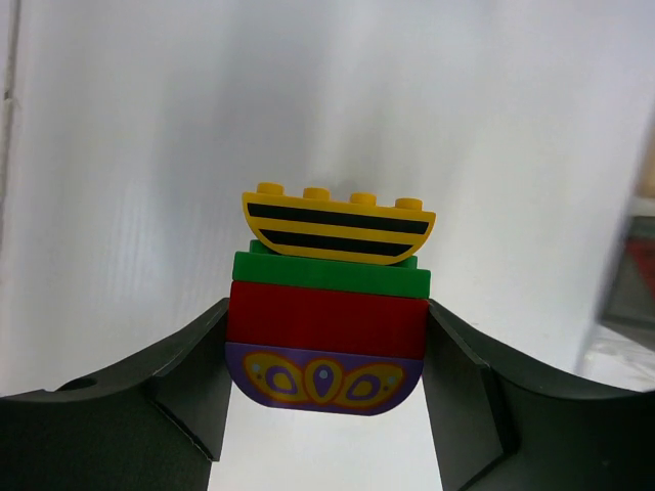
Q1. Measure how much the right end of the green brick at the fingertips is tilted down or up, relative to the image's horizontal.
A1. 7 degrees down

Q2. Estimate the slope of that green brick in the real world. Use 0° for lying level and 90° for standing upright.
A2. 4 degrees

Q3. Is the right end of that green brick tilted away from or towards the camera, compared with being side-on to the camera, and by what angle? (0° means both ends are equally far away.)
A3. 3 degrees away

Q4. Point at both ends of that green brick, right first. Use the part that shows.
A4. <429, 286> and <234, 263>

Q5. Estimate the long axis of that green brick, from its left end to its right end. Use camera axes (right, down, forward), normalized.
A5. [0.99, 0.12, 0.03]

